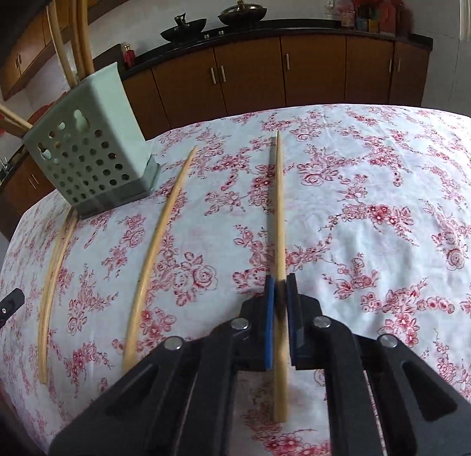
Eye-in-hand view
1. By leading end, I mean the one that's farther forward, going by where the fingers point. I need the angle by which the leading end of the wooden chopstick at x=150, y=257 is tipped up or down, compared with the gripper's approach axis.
Up by 38°
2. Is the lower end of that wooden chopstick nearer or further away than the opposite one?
Nearer
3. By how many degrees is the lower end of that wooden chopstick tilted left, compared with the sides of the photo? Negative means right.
17
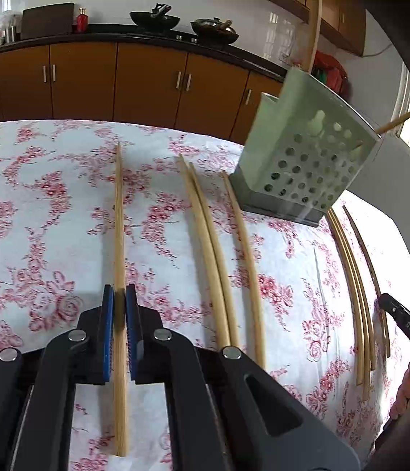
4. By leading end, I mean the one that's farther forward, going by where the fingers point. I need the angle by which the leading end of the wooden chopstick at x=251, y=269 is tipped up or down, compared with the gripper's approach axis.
Up by 36°
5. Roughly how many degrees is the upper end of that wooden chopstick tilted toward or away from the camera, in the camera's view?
Away from the camera by 35°
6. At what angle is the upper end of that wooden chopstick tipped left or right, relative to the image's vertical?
Left by 11°
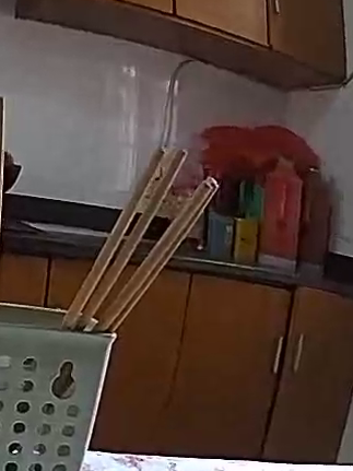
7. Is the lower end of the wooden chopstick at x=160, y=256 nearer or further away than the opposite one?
Further away
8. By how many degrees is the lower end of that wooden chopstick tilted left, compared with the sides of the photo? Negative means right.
36
